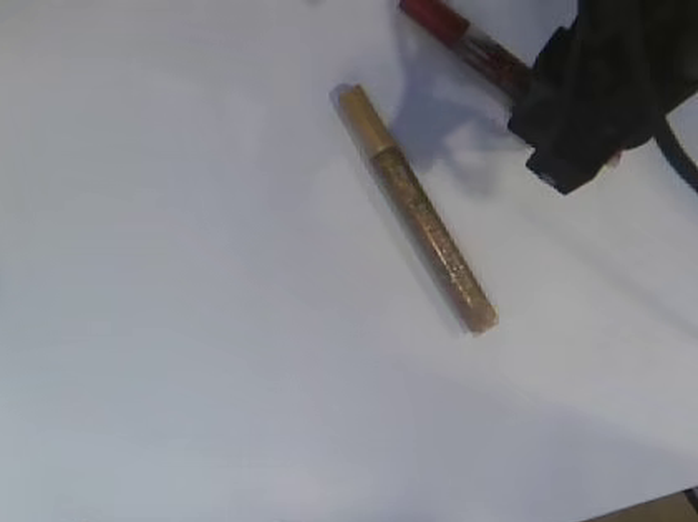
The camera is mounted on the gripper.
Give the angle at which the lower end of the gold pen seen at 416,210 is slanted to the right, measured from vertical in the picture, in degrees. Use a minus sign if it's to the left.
30
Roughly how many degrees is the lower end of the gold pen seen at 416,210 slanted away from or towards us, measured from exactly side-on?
away from us by 4°
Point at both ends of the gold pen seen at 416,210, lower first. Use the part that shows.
486,329 and 347,89
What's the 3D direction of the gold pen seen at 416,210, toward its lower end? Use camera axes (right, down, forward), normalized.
(0.51, 0.86, 0.07)
